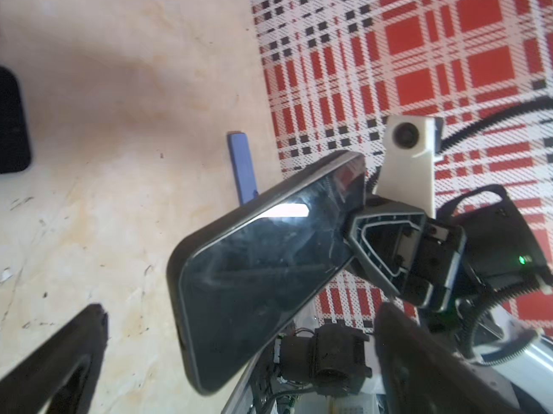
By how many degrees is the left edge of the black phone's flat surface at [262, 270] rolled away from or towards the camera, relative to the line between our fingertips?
41° towards
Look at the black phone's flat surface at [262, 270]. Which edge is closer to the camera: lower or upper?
Upper
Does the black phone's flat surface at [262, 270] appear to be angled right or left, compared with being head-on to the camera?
Right
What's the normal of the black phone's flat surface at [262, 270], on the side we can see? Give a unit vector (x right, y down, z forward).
[0.75, 0.22, -0.63]
